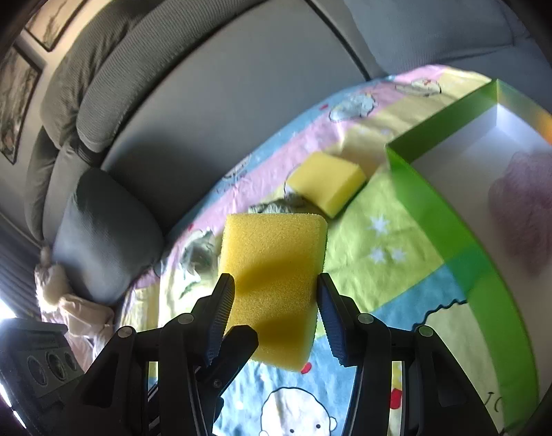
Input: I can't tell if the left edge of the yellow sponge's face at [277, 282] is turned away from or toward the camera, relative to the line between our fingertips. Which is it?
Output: away
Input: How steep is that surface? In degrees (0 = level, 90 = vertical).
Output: 30°
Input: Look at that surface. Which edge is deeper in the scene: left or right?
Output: left
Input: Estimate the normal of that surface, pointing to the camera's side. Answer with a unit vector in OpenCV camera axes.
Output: (-0.28, -0.26, -0.92)
